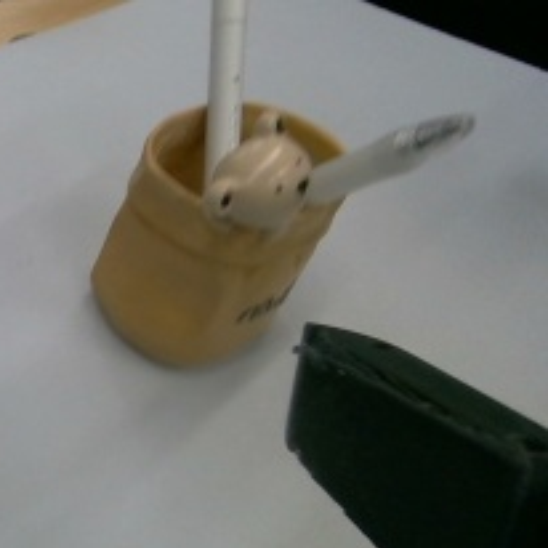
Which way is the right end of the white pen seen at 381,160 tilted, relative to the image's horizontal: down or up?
up
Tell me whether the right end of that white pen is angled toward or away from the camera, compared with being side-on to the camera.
toward
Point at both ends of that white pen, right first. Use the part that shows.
473,120 and 303,193
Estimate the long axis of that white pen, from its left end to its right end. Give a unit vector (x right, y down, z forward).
x=0.65, y=-0.19, z=-0.73
